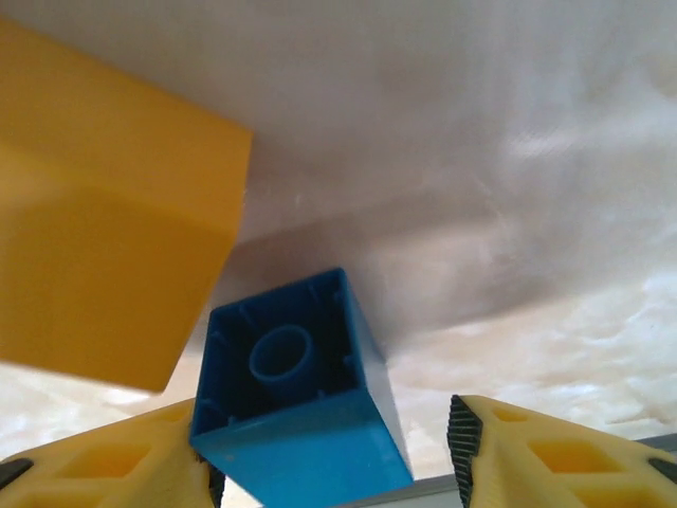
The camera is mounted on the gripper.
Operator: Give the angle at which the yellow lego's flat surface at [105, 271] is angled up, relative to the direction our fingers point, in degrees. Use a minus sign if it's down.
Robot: -10
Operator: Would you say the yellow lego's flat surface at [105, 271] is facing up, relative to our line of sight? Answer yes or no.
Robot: No.
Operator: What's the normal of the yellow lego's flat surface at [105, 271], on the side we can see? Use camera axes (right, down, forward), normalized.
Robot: x=0.13, y=0.57, z=-0.81
